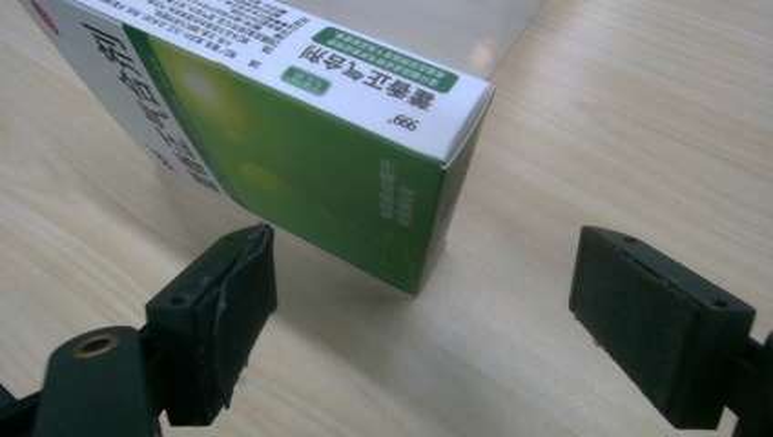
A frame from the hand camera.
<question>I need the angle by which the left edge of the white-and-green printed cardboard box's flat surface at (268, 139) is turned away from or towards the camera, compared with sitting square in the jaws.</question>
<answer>29° away from the camera</answer>
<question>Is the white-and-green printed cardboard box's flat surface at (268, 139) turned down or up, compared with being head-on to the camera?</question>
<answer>down</answer>
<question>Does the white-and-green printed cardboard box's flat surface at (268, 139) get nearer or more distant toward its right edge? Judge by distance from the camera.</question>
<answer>nearer</answer>
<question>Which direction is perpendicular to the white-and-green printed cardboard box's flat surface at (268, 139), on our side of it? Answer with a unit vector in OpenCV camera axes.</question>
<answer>(-0.48, 0.77, -0.41)</answer>
